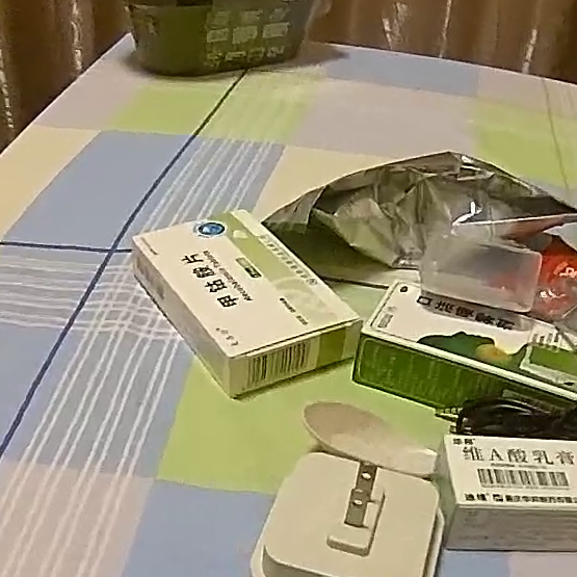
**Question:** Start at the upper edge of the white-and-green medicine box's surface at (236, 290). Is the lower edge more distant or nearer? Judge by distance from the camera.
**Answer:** nearer

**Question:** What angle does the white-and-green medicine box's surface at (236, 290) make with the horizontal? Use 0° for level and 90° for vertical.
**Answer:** 1 degree

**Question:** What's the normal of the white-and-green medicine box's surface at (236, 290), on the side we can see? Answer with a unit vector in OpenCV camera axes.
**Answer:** x=0.06, y=-0.82, z=-0.58

